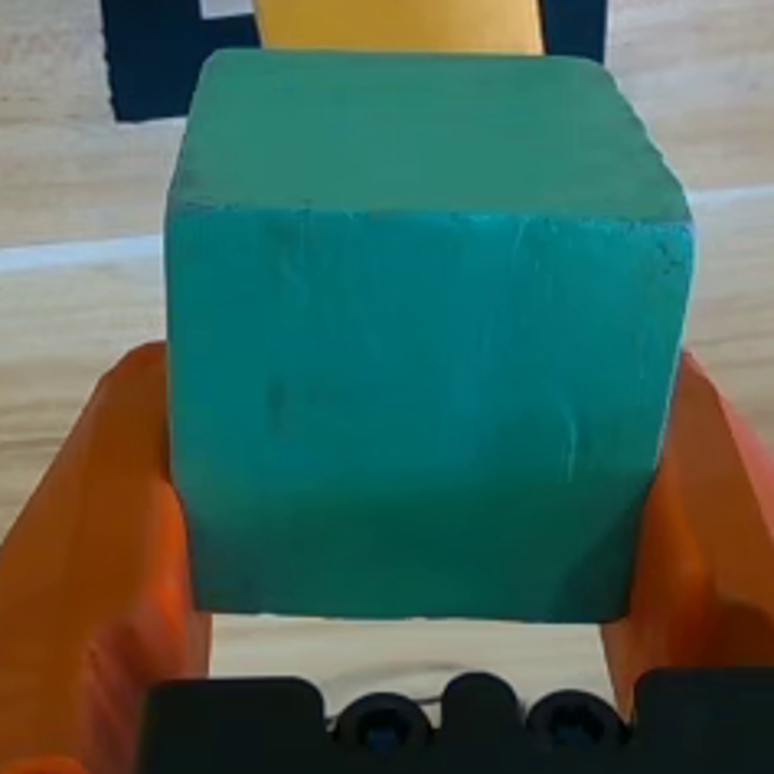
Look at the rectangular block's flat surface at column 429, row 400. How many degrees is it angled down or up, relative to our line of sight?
34 degrees down
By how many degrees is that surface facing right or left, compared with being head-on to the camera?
2 degrees right
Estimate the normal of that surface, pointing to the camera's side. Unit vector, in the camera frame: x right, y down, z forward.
(0.00, 0.54, -0.84)
